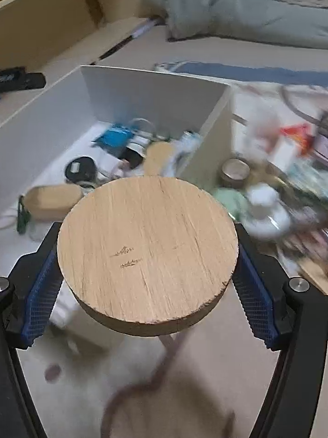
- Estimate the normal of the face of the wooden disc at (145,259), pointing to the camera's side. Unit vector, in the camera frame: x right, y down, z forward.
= x=0.02, y=-0.56, z=-0.83
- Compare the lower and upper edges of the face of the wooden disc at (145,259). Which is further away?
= upper
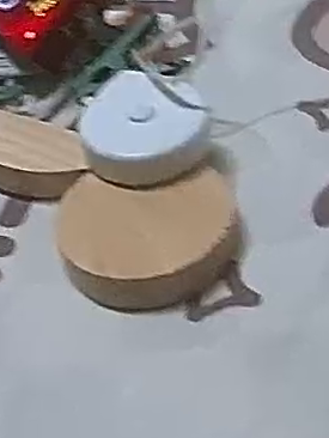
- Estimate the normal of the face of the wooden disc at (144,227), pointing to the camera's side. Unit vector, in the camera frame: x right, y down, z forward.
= x=-0.13, y=-0.71, z=-0.69
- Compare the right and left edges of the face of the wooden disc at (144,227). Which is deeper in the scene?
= left
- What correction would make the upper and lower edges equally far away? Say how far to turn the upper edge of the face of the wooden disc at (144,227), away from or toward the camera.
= turn it toward the camera by 45°
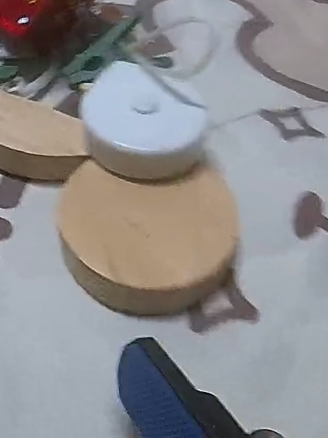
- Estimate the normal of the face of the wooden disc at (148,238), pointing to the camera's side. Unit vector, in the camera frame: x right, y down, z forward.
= x=0.12, y=-0.63, z=-0.77
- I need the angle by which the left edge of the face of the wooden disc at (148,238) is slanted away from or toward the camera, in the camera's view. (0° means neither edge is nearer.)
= toward by 7°
